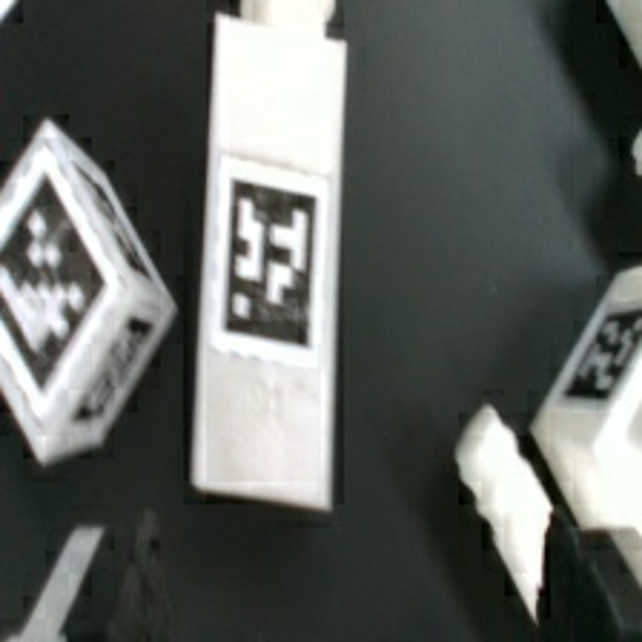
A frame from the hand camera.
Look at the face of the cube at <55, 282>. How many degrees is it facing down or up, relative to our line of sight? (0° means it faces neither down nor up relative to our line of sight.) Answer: Up by 6 degrees
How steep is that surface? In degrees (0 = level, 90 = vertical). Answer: 0 degrees
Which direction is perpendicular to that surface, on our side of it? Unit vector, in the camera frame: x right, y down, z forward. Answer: (0.04, -0.05, -1.00)
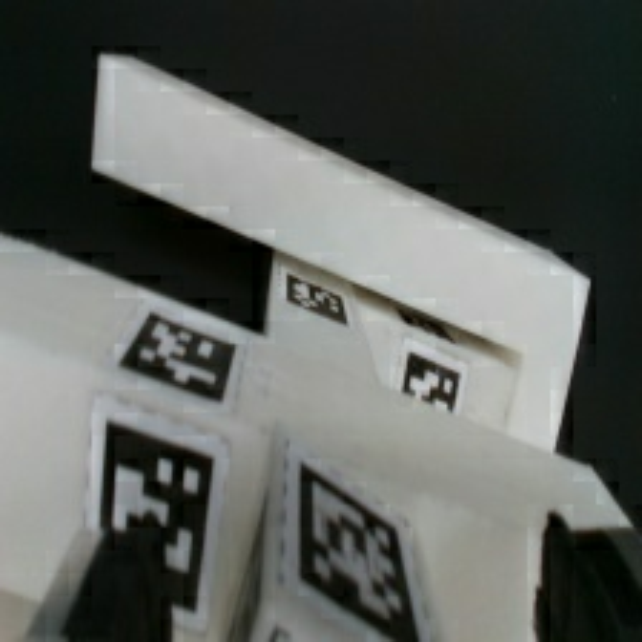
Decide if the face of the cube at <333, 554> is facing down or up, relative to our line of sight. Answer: Up
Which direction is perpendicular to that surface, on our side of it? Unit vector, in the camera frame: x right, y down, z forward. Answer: (0.41, -0.87, -0.26)
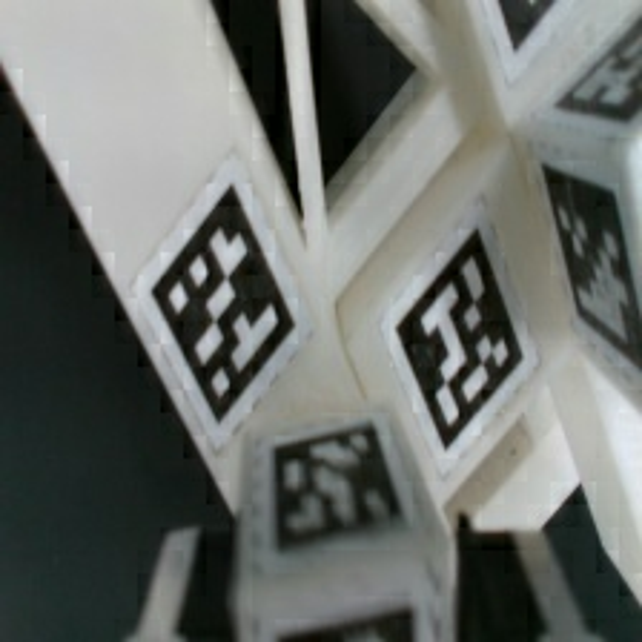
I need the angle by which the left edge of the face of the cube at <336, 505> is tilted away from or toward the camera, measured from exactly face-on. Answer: Away from the camera by 7 degrees
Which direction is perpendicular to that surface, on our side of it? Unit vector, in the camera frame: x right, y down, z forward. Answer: (-0.08, -0.94, -0.34)
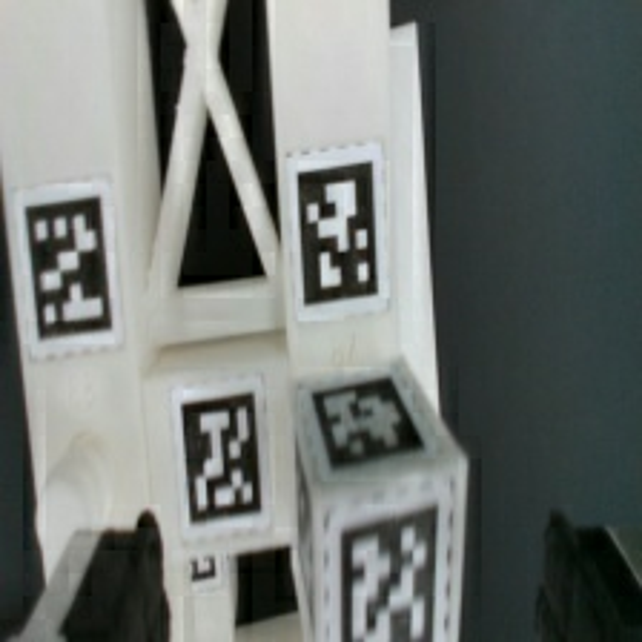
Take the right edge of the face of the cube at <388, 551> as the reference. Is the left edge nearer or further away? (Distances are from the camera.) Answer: Nearer
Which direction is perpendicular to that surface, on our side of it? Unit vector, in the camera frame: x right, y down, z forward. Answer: (0.22, 0.31, -0.92)
